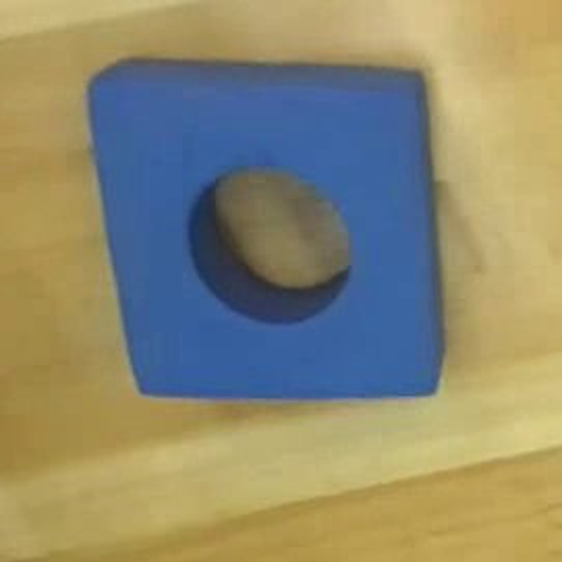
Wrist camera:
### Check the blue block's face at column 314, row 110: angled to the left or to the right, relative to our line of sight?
Left

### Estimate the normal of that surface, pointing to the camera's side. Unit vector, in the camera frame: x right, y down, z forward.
[-0.17, 0.20, -0.97]

